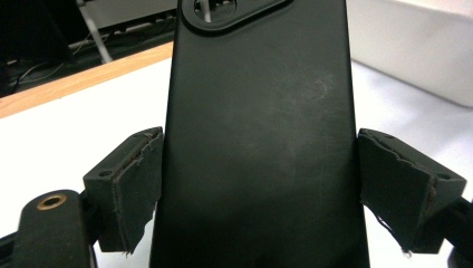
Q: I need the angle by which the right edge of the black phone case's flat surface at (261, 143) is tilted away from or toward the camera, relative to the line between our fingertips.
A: Toward by 1 degree
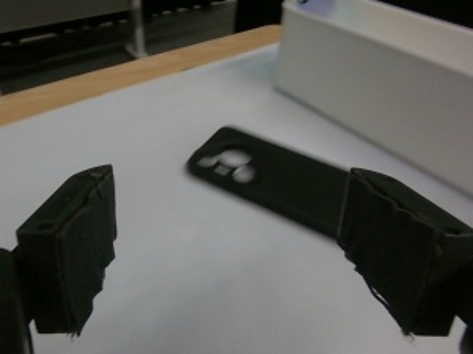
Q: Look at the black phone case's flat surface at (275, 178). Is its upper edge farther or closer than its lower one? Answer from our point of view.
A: Farther
